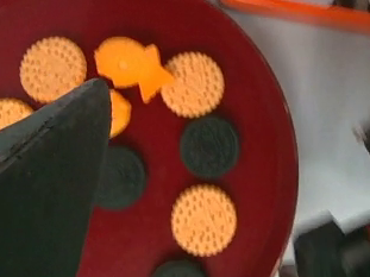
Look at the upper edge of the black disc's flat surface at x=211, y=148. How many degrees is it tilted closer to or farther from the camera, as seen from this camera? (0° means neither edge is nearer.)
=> Closer to the camera by 5°
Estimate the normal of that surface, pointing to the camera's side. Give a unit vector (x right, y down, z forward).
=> (-0.02, 0.07, -1.00)
